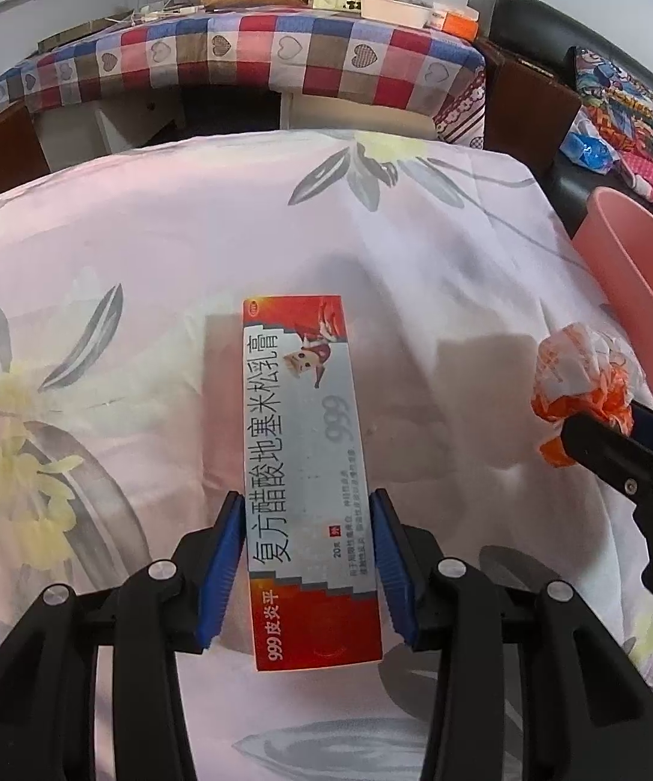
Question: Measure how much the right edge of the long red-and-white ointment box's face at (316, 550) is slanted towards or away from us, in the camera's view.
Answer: away from us by 4°

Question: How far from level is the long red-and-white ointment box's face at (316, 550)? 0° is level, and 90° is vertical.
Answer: 5°

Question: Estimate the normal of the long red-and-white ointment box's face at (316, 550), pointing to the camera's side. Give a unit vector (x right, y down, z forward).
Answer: [0.09, -0.48, -0.87]

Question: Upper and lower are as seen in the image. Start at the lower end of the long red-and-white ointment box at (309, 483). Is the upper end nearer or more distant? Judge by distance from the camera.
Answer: more distant

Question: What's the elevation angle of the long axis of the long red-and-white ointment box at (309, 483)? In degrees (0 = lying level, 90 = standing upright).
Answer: 3°

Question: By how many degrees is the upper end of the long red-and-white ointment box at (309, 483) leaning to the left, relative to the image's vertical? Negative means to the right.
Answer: 3

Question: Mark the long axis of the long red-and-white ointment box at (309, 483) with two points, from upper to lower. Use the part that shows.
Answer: (299, 295) and (319, 669)

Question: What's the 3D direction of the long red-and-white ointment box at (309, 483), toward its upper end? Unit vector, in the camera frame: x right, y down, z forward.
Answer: [-0.07, -0.89, 0.45]

